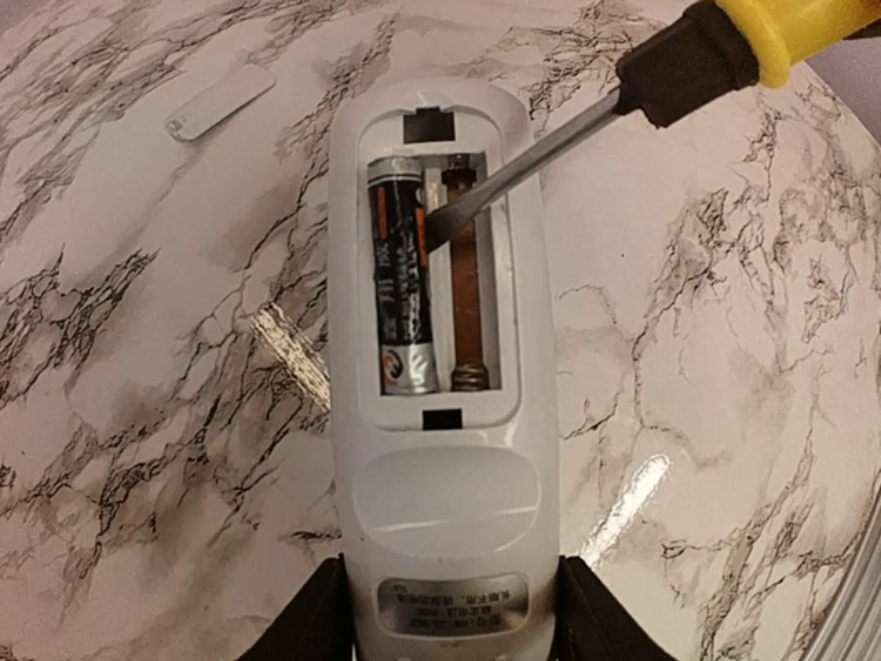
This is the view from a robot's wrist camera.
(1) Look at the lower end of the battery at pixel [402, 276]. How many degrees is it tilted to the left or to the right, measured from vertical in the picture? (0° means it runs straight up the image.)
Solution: 4 degrees to the right
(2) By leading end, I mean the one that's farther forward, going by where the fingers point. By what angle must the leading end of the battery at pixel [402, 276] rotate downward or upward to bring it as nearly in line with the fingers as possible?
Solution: turn it 64 degrees downward
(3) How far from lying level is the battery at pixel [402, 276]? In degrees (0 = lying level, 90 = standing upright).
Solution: 13 degrees
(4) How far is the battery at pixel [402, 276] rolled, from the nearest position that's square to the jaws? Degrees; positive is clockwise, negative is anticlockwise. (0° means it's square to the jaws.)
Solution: -4
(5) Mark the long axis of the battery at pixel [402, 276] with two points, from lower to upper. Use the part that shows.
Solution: [411, 395] and [394, 157]
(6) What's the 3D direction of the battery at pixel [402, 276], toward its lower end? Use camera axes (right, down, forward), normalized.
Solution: (0.08, 0.99, -0.06)
